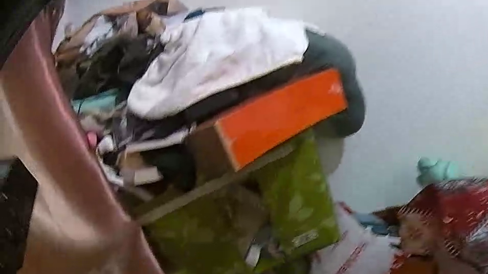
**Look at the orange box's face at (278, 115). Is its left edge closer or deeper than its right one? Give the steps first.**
Normal (right, down, forward): x=0.48, y=-0.10, z=-0.87
Result: closer

